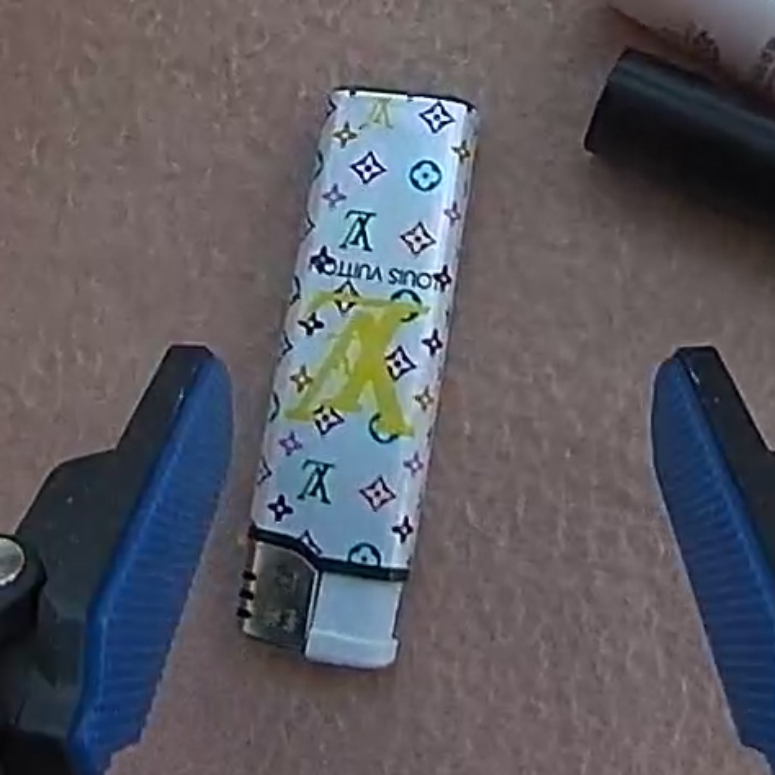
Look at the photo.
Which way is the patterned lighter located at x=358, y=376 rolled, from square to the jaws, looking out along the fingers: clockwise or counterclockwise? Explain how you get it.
Ends: upper x=403, y=89; lower x=315, y=661
Axis, lower to upper (right, down, forward): (0.15, -0.99, 0.02)
Fingers: (0.04, -0.51, 0.86)
Result: clockwise

